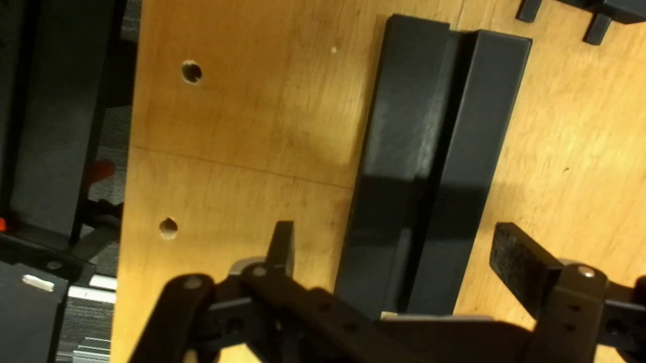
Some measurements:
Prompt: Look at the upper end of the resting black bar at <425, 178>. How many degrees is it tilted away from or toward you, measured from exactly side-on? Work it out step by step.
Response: Ends: upper <463, 23>; lower <389, 324>
Axis, lower to upper (right, down, forward): x=0.16, y=-0.95, z=-0.25
Result: Toward by 13 degrees.

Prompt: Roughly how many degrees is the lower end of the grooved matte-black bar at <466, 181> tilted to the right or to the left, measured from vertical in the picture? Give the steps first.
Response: Ends: lower <426, 319>; upper <508, 33>
Result: Left by 16 degrees.

